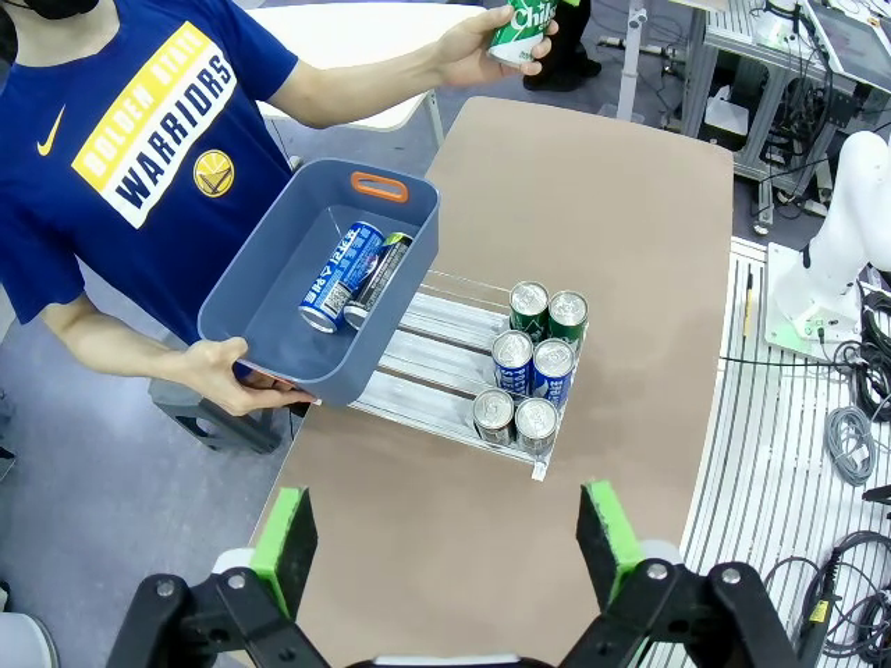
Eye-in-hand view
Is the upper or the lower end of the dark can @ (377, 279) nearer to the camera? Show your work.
Ends: upper (405, 233); lower (350, 325)
Axis, lower to upper (right, down, forward): x=0.43, y=-0.85, z=0.31
Result: Lower.
